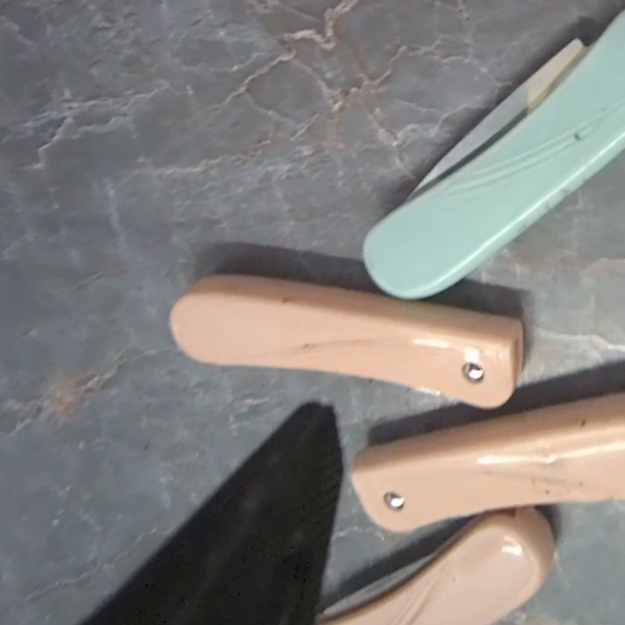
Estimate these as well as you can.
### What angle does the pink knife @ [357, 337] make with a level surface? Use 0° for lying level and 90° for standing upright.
1°.

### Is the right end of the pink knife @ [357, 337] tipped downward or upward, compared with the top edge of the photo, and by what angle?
Downward by 10°.

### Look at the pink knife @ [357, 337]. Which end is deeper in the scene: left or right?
The left end.

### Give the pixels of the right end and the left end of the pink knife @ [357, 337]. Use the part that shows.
[522, 366] and [173, 304]

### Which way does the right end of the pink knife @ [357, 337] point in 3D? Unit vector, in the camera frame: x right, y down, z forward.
[0.85, 0.19, -0.49]

